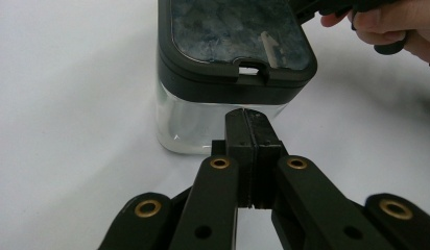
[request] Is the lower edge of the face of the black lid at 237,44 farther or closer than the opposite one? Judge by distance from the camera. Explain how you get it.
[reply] Normal (right, down, forward): (0.21, -0.48, -0.85)
Result: Closer.
